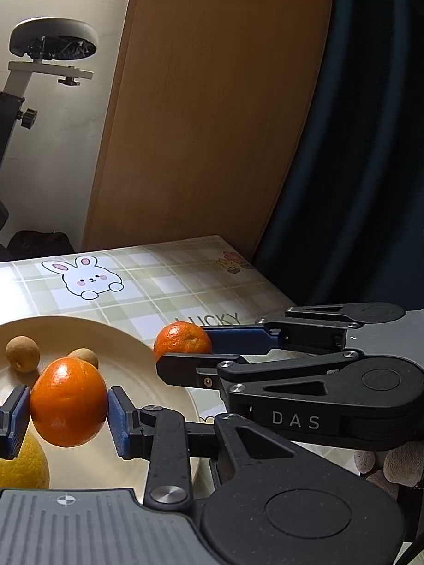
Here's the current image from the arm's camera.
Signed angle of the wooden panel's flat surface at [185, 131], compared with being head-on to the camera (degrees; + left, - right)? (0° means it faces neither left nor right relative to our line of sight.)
-12
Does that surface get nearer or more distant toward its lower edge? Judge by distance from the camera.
more distant
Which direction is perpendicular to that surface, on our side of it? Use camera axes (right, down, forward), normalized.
[0.22, 0.58, -0.79]
